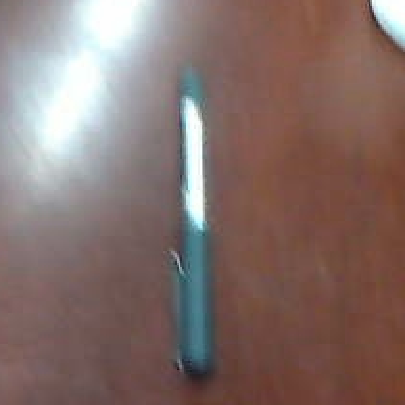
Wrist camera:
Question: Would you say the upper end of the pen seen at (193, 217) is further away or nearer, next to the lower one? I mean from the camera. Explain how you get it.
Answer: Ends: upper (191, 69); lower (195, 377)
Axis, lower to upper (right, down, forward): x=-0.03, y=-0.85, z=0.53
Result: Further away.

